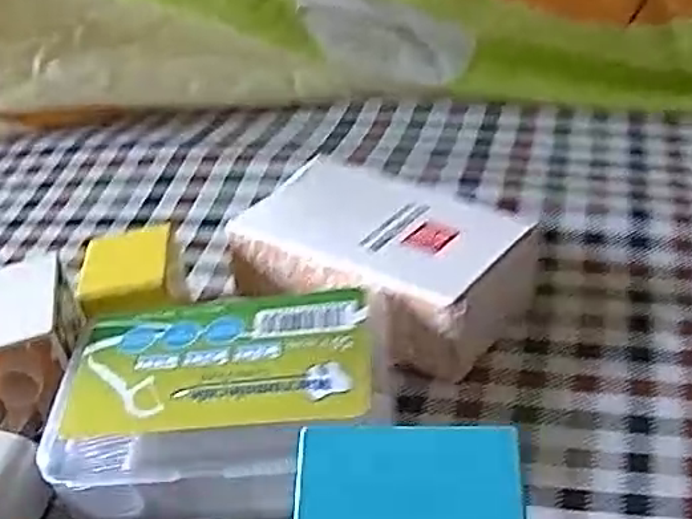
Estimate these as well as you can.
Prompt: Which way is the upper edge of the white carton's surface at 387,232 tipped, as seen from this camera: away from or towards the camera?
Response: Away from the camera

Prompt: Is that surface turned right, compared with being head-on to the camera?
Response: No

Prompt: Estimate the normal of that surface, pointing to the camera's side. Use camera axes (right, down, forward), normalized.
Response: (-0.14, -0.79, -0.59)

